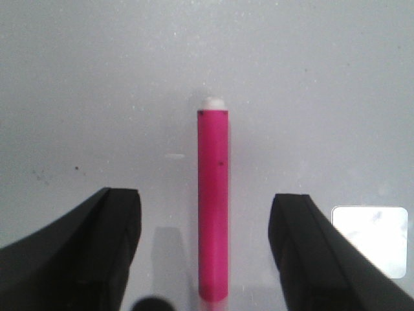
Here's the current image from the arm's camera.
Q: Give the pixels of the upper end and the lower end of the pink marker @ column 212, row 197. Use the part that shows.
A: column 213, row 98 and column 212, row 310
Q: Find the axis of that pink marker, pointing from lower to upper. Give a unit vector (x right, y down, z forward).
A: (0.00, -1.00, -0.10)
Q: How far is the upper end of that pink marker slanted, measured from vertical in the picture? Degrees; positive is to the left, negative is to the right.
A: 0
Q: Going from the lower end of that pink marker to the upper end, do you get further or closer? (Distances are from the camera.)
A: Closer.
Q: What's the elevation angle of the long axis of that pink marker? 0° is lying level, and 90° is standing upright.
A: 1 deg.
